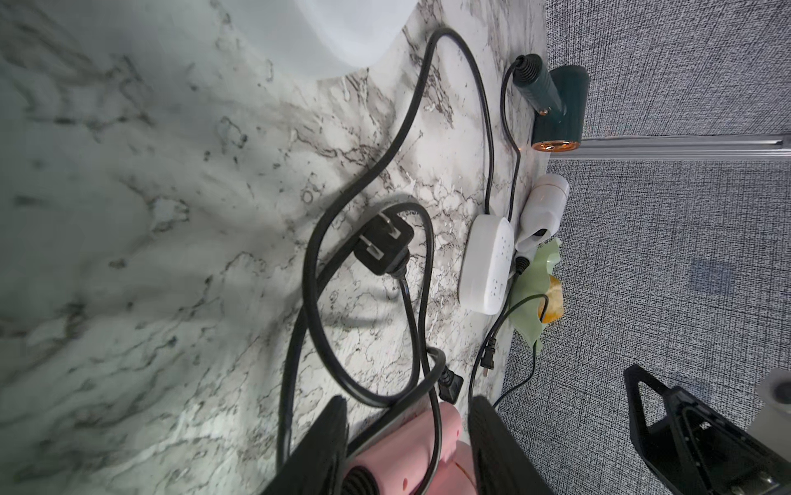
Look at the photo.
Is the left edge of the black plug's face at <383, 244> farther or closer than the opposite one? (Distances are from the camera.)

Farther

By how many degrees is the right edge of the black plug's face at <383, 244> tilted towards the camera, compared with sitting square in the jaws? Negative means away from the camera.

4

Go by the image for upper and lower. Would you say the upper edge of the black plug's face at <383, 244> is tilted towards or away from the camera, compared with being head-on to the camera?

Away

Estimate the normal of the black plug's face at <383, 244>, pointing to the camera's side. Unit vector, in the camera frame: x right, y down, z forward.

x=-0.09, y=-0.32, z=-0.94

